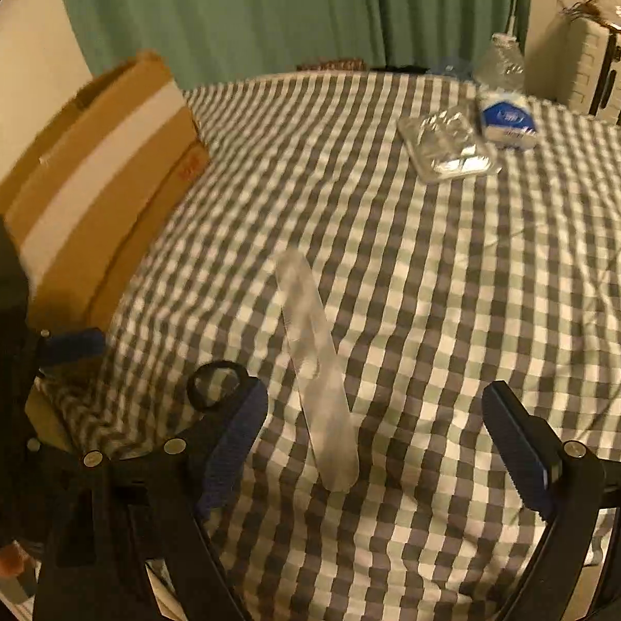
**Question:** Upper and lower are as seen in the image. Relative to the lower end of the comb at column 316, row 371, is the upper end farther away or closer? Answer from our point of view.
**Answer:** Farther away.

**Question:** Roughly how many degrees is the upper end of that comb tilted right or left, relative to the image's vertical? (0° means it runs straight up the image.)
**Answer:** Left by 14°.

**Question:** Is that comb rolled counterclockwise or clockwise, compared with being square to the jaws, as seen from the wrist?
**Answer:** Counterclockwise.

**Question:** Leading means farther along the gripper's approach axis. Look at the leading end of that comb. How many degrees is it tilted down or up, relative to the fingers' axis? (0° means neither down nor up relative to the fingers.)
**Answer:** Up by 45°.

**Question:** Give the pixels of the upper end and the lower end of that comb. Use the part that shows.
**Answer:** column 289, row 248 and column 350, row 491

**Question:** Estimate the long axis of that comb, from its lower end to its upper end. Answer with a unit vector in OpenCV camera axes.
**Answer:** (-0.19, -0.85, 0.49)

